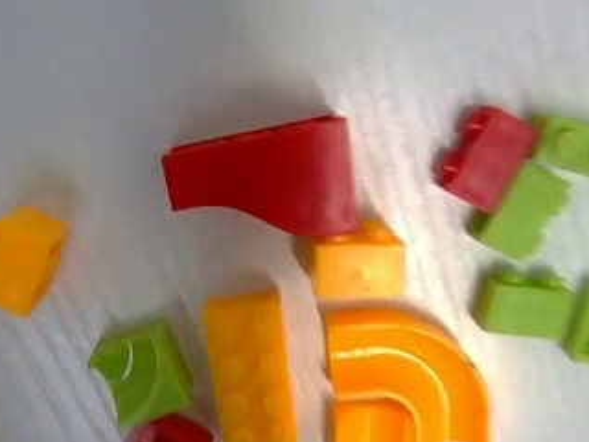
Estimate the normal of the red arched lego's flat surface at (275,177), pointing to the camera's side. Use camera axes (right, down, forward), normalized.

x=0.06, y=0.17, z=-0.98

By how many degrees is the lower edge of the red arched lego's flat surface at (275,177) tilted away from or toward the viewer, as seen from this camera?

Away from the viewer by 7°.

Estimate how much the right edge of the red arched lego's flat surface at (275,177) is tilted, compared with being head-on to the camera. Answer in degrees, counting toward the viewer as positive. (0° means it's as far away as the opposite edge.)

-2

